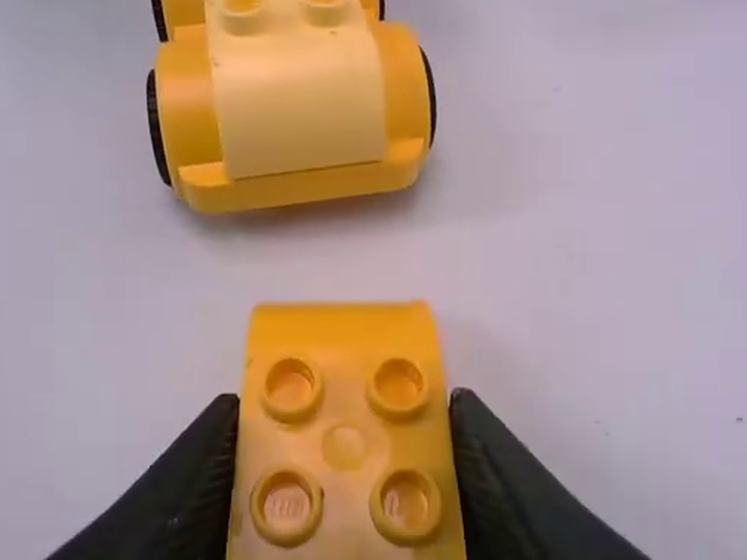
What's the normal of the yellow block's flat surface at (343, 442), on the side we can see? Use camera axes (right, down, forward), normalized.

x=0.05, y=-0.54, z=-0.84

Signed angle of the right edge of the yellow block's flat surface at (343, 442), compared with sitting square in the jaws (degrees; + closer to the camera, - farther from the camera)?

-1

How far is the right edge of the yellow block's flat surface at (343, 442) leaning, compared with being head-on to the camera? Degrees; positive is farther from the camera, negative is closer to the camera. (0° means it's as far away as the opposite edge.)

1

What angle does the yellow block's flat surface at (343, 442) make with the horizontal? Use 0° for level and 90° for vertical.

2°

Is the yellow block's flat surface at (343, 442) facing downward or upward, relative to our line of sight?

Up

